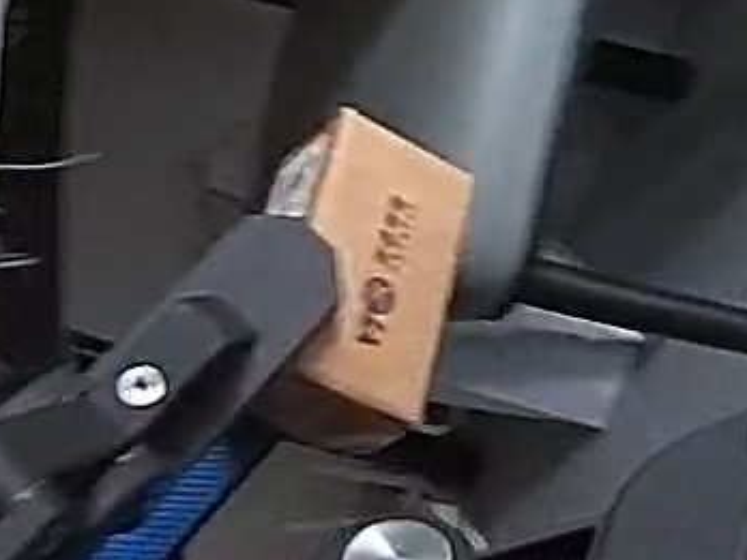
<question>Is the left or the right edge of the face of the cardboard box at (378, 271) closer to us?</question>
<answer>Left.</answer>
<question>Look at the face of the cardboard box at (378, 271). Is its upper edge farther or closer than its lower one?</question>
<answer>Farther.</answer>
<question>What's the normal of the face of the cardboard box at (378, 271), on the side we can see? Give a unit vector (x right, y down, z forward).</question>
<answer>[0.58, -0.22, -0.79]</answer>
